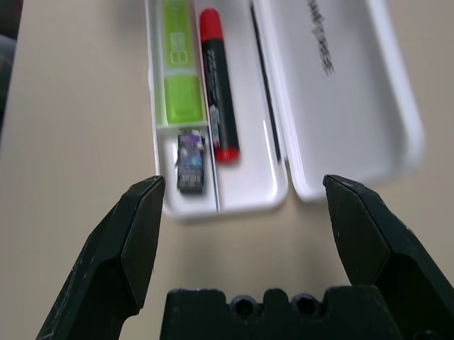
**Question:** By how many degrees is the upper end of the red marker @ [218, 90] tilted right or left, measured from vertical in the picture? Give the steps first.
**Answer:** Ends: upper [207, 8]; lower [228, 162]
Result: 8 degrees left

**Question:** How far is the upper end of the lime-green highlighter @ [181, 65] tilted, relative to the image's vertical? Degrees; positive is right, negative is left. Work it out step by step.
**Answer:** Ends: upper [175, 0]; lower [185, 123]
Result: -5

